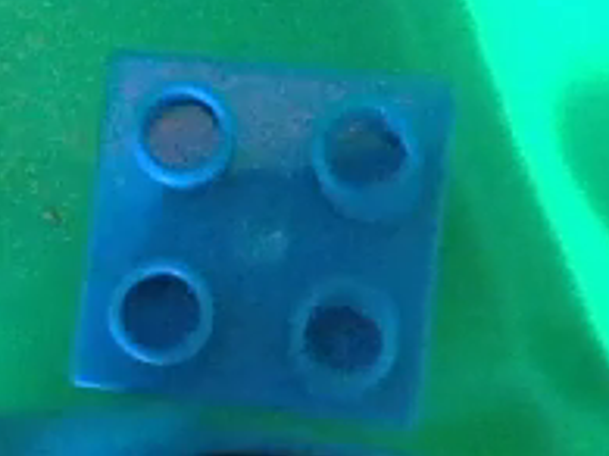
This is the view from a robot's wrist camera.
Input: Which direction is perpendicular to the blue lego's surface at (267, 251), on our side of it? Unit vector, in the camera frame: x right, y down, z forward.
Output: [0.07, 0.05, -1.00]
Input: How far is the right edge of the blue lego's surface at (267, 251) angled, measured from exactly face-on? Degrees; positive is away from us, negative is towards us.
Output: 2
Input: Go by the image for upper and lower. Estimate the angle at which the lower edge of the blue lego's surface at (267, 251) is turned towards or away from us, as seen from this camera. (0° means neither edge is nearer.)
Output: 4° away from us
